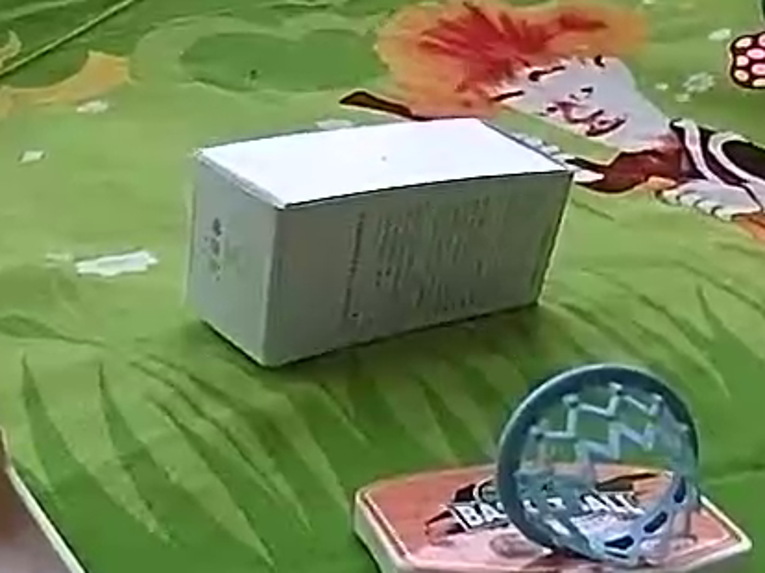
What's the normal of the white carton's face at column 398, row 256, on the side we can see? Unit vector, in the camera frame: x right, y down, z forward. [0.61, 0.44, -0.66]
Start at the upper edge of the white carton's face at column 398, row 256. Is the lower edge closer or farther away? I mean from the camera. Farther away
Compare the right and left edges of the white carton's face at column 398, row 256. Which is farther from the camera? Right
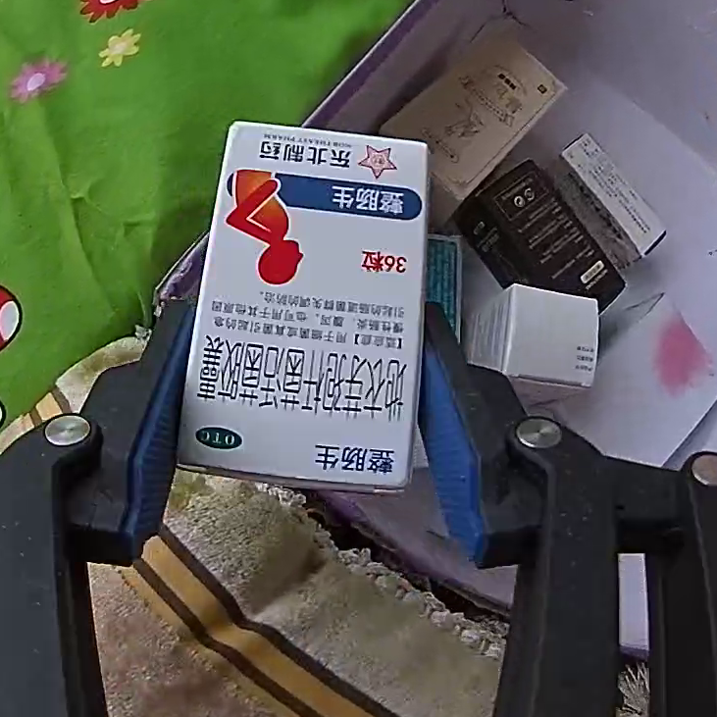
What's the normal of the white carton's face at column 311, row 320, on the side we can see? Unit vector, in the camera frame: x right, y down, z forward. [0.14, -0.09, -0.99]
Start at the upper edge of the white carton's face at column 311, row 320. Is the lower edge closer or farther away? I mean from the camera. Closer
